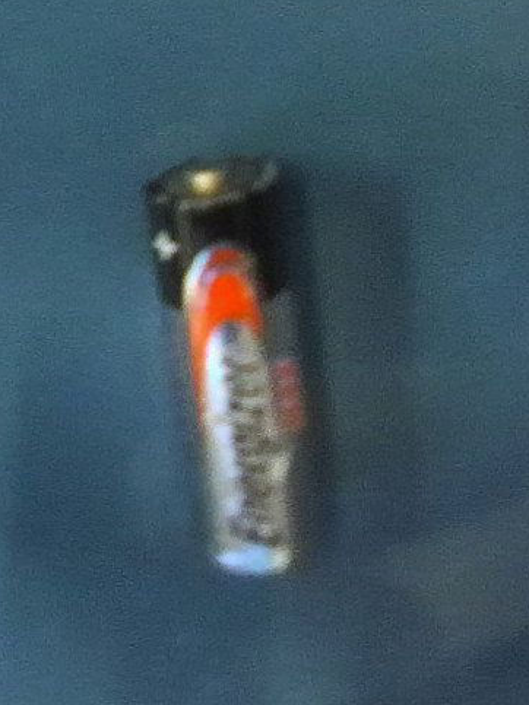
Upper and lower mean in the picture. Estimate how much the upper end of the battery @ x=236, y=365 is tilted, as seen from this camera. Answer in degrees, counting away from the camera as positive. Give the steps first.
Ends: upper x=215, y=157; lower x=256, y=575
Axis, lower to upper (right, down, forward): [-0.08, -0.91, -0.41]
Result: -25

